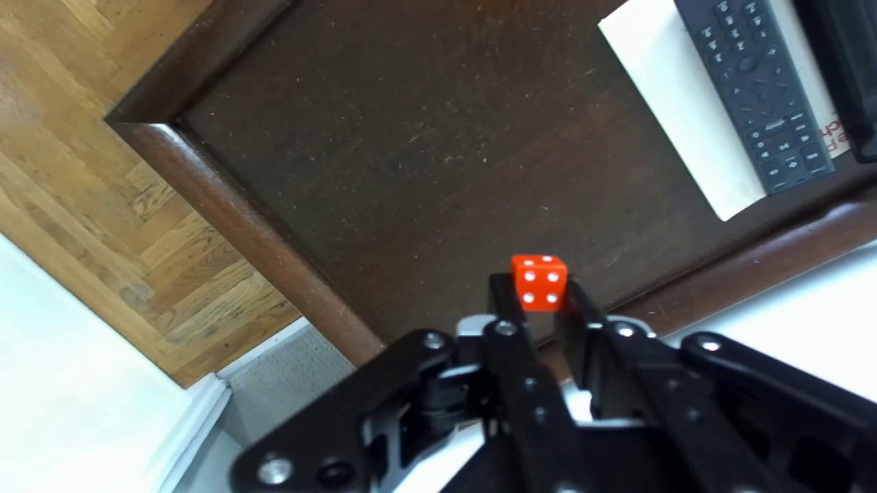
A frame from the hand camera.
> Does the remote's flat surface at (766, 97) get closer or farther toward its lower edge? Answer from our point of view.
Farther
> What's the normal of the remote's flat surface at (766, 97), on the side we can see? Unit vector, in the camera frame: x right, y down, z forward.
[-0.26, 0.61, -0.75]
